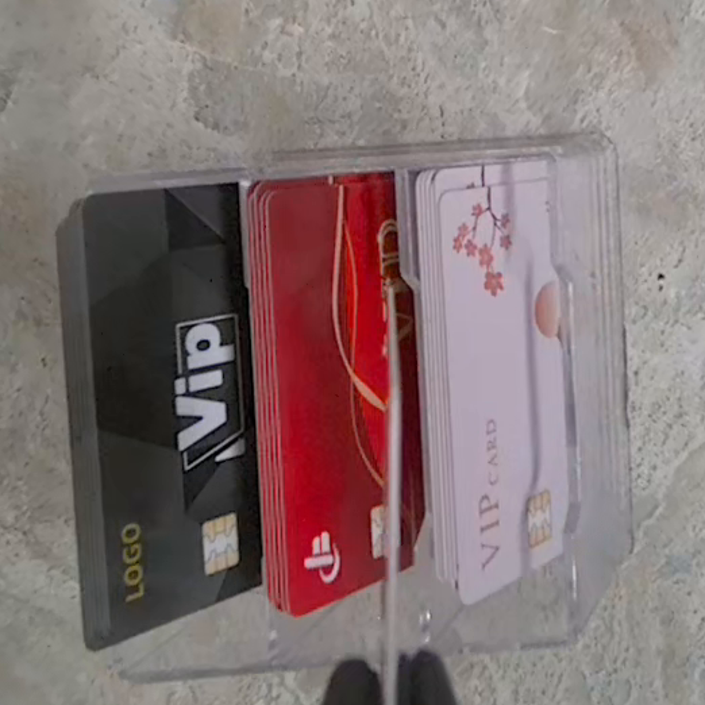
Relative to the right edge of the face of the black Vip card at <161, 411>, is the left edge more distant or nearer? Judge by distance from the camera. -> nearer
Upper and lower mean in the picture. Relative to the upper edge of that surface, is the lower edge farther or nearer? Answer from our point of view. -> farther
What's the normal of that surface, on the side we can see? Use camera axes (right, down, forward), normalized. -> (0.57, 0.14, -0.81)
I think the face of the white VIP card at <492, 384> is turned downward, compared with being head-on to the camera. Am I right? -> yes
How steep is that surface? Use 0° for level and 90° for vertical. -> 48°
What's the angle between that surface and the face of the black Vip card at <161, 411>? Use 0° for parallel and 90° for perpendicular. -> 4°
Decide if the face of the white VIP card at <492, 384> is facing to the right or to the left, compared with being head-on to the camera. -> right
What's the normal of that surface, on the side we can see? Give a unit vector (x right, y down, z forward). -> (0.62, 0.12, -0.77)
